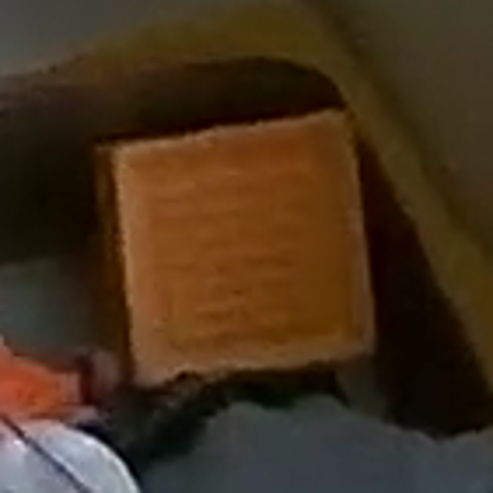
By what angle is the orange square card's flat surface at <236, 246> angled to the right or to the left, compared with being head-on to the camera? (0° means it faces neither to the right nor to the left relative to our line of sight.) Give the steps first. Normal (right, down, forward): [0.14, 0.03, -0.99]
Result: Right by 8 deg
